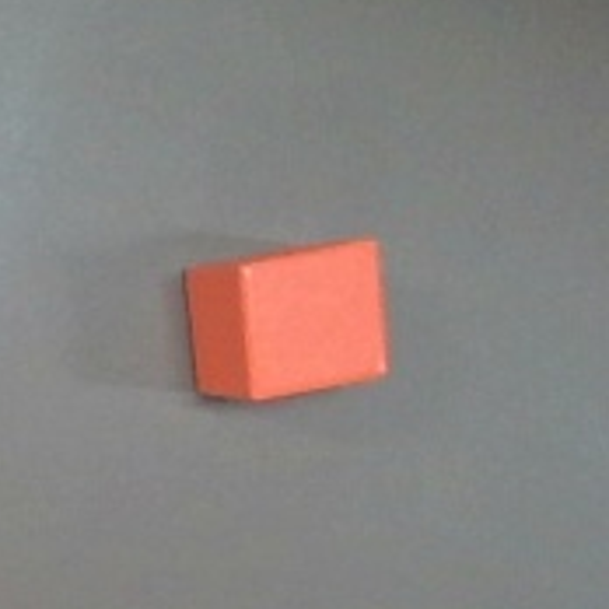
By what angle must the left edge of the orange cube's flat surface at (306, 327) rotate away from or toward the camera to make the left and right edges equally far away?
Turn it 28 degrees away from the camera
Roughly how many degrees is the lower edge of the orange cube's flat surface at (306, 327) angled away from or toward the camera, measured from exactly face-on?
3 degrees away
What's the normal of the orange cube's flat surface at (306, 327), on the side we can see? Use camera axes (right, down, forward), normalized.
x=0.46, y=0.03, z=-0.89
